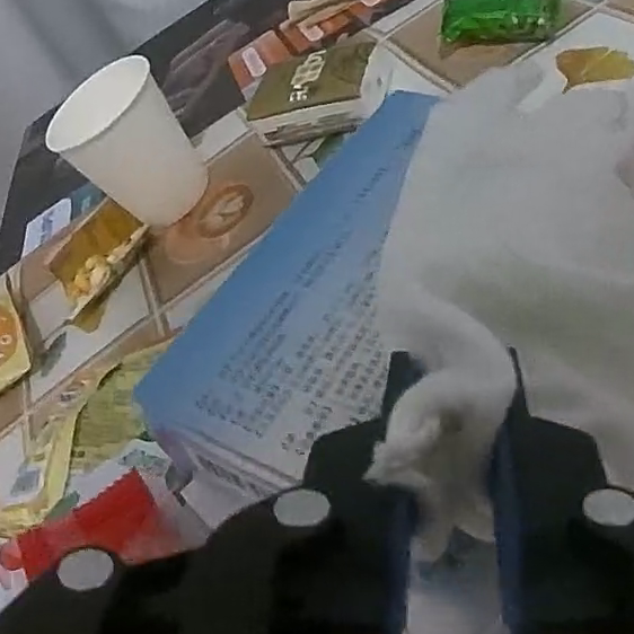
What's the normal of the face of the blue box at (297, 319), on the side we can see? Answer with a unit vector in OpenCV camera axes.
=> [-0.29, -0.64, -0.71]
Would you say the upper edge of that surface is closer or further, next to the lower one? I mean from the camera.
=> Further.
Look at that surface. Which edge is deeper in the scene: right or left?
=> The left edge.
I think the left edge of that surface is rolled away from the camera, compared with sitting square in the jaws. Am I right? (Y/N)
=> Y
